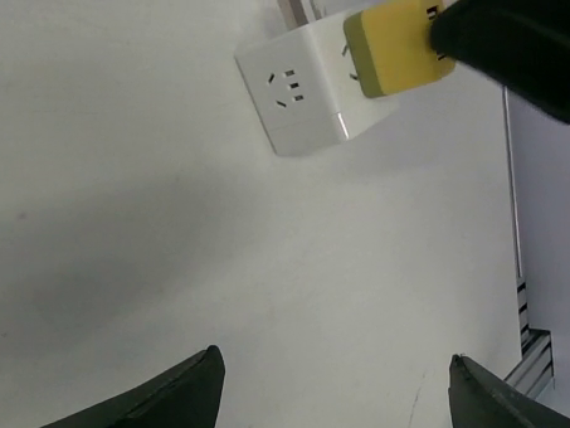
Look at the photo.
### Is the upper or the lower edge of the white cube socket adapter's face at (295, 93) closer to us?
upper

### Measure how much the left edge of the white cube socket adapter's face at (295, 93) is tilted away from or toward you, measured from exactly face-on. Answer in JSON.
{"direction": "away", "degrees": 42}

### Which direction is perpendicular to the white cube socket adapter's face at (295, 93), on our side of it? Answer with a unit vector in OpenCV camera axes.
[-0.66, 0.44, -0.61]

